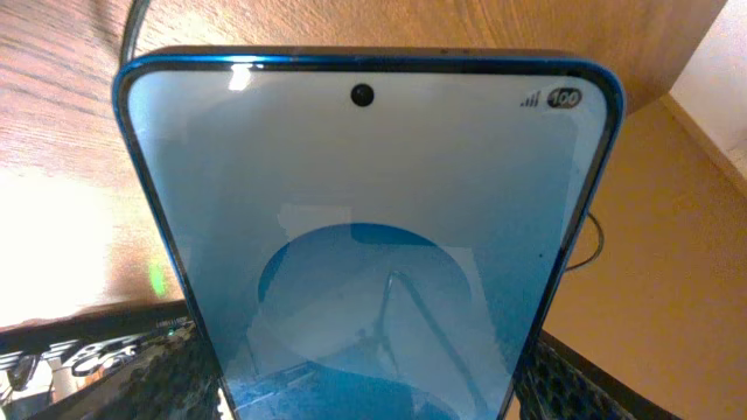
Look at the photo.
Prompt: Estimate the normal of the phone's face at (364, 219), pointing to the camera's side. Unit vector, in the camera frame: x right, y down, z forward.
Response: x=-0.02, y=0.53, z=-0.85

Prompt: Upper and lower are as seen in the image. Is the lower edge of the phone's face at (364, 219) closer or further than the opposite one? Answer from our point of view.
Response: Further

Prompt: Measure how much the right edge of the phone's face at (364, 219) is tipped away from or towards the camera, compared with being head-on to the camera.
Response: 3 degrees towards

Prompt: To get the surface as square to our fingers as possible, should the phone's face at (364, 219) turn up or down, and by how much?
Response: Turn it 6 degrees up

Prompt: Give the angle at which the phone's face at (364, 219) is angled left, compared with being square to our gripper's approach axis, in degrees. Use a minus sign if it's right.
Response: 1

